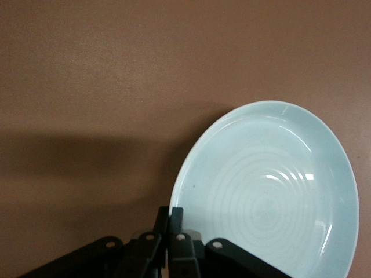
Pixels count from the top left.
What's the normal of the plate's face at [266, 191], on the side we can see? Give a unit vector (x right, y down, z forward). (0.28, 0.04, -0.96)
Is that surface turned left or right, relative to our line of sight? Right
